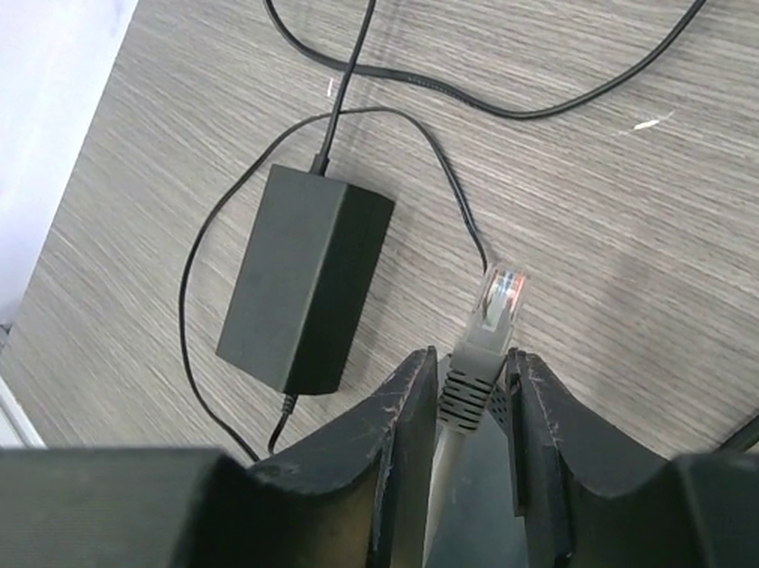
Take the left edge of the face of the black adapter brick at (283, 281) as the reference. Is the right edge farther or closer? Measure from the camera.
Closer
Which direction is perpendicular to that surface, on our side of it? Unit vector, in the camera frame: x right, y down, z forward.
(-0.62, -0.13, -0.77)
